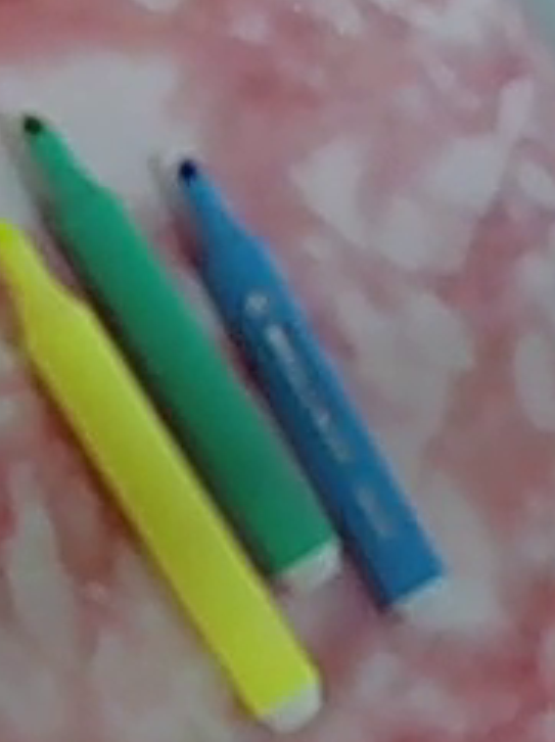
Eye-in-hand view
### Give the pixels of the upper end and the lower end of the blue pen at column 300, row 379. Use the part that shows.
column 181, row 164 and column 420, row 594

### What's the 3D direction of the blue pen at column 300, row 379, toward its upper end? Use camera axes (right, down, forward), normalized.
[-0.48, -0.86, 0.20]

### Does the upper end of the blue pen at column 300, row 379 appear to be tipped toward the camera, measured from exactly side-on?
no

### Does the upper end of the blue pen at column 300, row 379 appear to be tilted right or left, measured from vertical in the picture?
left

